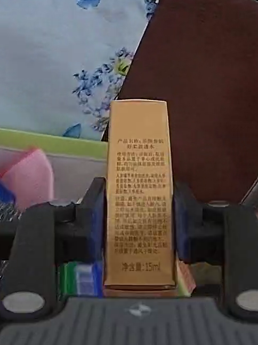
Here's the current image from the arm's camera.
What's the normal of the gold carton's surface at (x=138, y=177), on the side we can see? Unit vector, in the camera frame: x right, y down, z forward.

x=-0.08, y=-0.51, z=-0.86

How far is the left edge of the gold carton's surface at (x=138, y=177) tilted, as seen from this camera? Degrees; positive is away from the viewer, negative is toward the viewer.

4

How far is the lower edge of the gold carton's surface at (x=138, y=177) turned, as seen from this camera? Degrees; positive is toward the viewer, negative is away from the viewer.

30

